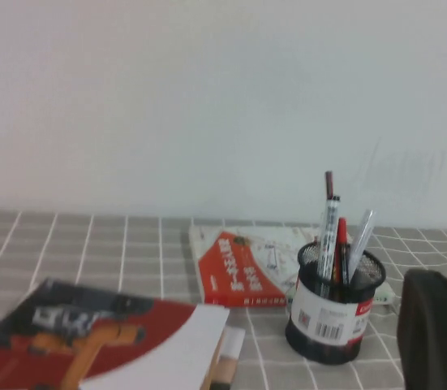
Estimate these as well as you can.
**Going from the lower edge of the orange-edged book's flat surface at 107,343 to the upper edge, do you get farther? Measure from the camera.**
Yep.

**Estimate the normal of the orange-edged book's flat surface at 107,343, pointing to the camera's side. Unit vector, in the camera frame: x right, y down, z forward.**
[0.07, -0.91, -0.40]

